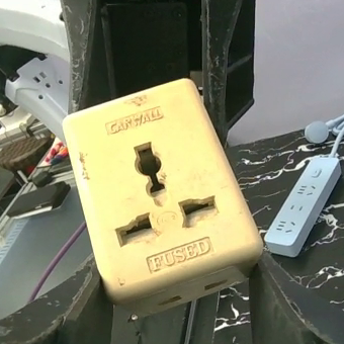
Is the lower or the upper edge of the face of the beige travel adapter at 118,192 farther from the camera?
upper
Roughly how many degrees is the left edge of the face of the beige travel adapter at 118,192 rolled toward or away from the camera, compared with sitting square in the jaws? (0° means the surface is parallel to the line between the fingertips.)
1 deg away
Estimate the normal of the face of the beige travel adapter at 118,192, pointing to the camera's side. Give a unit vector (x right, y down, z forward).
x=-0.07, y=-0.37, z=-0.93
